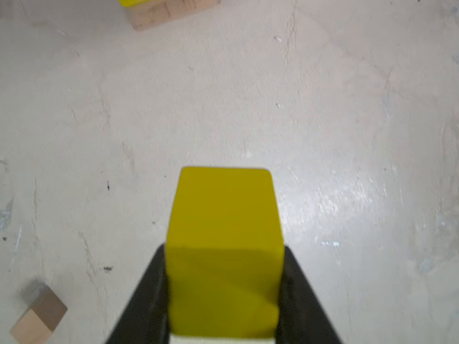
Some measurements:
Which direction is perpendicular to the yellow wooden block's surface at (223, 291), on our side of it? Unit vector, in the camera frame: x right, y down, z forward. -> [-0.02, 0.51, -0.86]
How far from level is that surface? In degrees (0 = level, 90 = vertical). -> 13°
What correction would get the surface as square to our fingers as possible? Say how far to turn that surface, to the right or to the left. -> turn it to the right by 2°
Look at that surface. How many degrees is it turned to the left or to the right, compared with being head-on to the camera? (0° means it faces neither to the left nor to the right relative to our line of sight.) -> to the left by 3°
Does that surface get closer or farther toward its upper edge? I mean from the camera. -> closer
